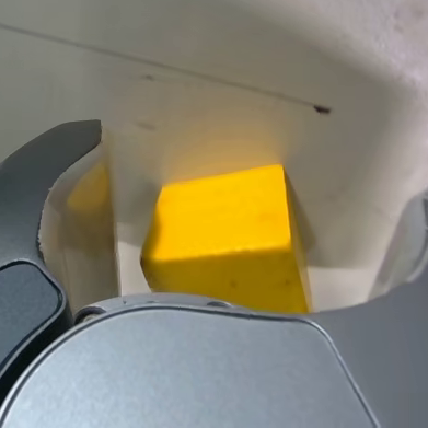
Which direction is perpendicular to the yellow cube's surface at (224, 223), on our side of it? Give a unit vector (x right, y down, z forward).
x=-0.24, y=-0.75, z=-0.62
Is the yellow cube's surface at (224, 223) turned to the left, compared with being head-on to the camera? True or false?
true
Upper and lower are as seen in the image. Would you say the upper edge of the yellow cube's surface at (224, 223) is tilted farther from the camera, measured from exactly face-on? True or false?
true
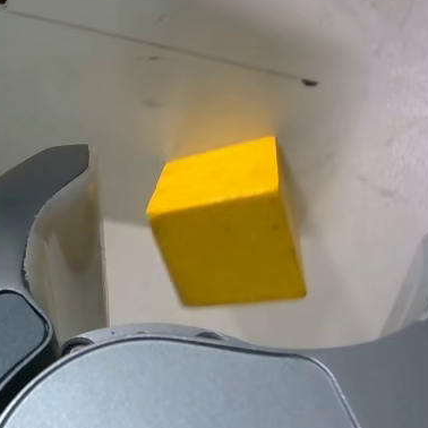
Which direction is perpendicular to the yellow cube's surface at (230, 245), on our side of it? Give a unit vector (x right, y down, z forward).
x=-0.10, y=0.51, z=-0.85
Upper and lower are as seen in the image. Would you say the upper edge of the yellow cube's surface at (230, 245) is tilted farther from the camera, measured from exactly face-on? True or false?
false
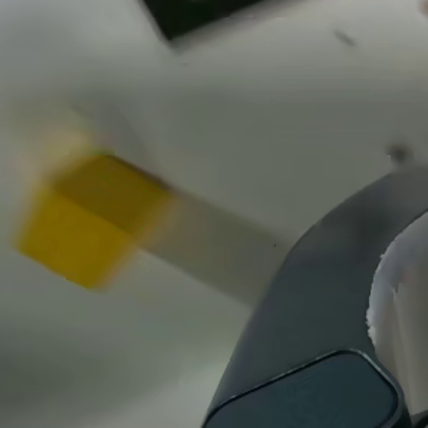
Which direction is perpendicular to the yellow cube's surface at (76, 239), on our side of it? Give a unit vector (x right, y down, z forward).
x=-0.30, y=0.41, z=-0.86
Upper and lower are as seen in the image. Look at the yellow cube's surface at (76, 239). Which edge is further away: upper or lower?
lower
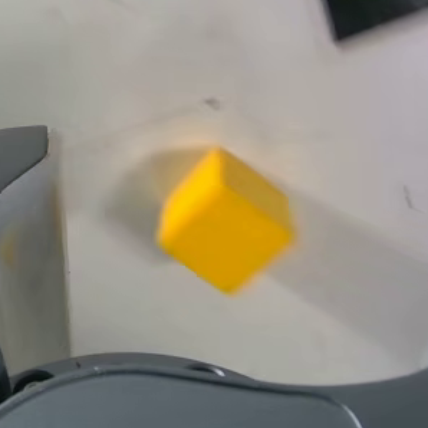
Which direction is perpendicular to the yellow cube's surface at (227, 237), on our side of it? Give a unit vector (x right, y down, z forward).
x=0.00, y=0.46, z=-0.89
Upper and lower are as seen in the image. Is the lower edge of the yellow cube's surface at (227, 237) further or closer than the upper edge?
further
